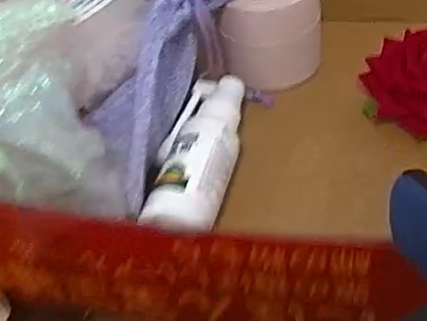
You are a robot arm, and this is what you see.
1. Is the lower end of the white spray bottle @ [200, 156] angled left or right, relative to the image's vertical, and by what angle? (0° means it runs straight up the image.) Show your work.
Ends: lower [177, 237]; upper [223, 73]
Result: left by 16°
